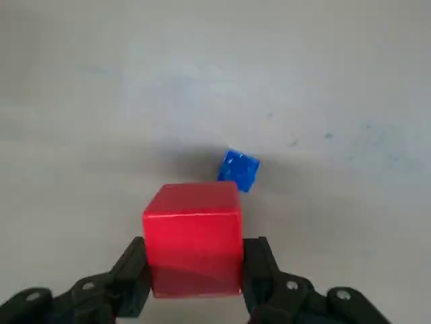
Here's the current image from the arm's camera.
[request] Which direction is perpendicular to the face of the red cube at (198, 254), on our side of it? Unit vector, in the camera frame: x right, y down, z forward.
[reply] x=-0.01, y=0.17, z=-0.98
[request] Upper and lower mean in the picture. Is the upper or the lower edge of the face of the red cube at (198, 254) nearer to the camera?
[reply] Upper
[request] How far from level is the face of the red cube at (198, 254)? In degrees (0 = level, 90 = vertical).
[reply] 3 degrees
